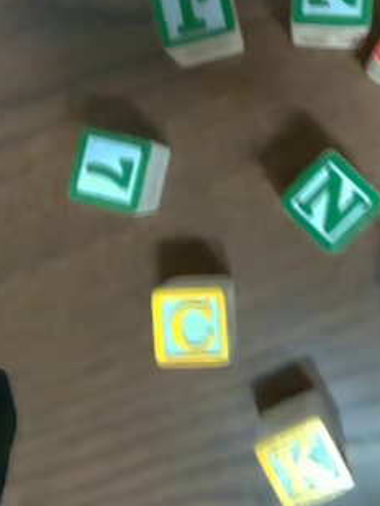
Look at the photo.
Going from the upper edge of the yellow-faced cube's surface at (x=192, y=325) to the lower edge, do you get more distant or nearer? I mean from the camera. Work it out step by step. Normal (right, down, forward): (-0.18, 0.13, -0.98)
Result: more distant
